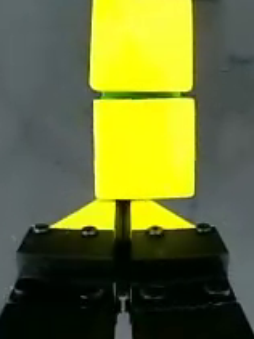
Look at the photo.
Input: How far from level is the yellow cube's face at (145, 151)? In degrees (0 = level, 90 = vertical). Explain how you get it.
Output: Normal (right, down, forward): (0.01, 0.22, -0.98)
Up: (0.02, 0.20, -0.98)
Result: 1°
